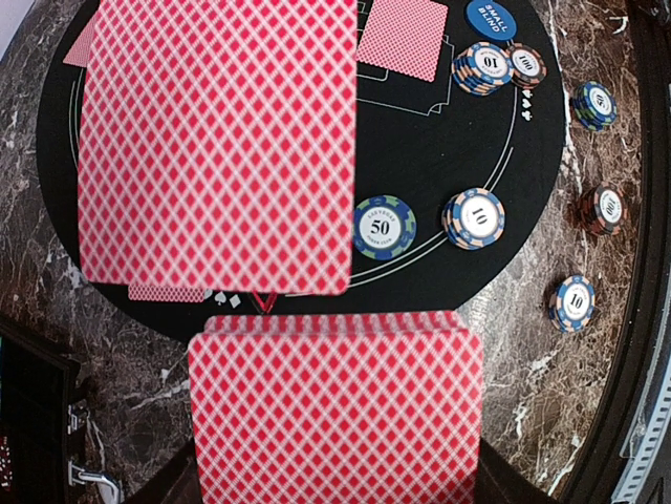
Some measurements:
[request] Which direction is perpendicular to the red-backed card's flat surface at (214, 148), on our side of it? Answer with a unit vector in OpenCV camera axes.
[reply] (0.04, 0.13, -0.99)
